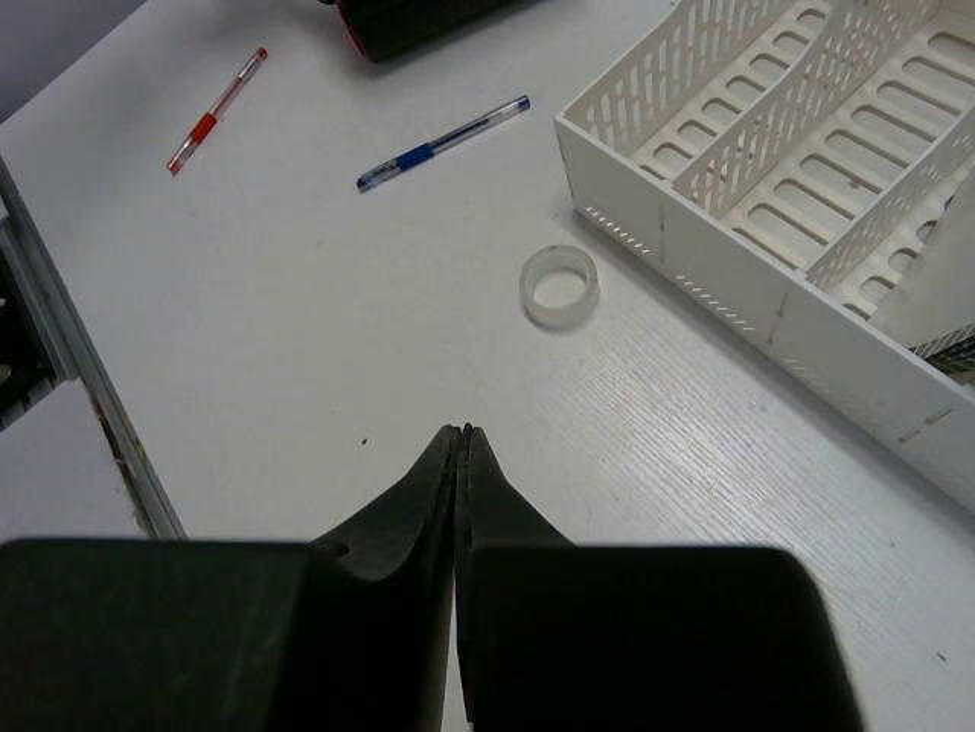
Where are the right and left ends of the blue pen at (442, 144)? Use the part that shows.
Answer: (529, 100) and (357, 186)
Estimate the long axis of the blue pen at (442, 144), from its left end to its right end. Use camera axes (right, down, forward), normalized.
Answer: [0.91, -0.41, -0.10]
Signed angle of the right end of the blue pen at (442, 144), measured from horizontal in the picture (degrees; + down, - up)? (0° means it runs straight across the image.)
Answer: -26
